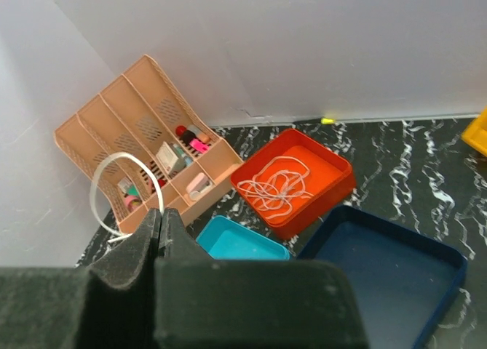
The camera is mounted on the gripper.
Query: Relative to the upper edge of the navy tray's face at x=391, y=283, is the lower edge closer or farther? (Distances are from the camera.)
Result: Closer.
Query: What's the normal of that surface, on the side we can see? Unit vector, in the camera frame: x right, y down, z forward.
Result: x=-0.40, y=-0.59, z=-0.70
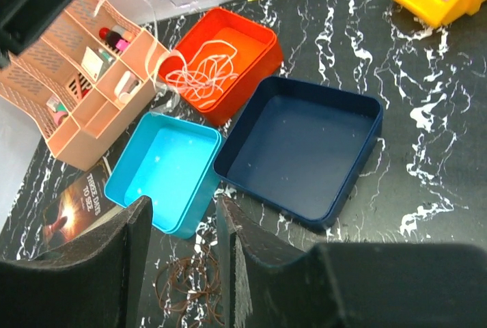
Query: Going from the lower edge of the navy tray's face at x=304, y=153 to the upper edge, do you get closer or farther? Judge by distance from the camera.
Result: Farther.
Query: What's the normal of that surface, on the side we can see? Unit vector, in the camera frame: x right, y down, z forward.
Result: x=-0.34, y=-0.37, z=-0.87
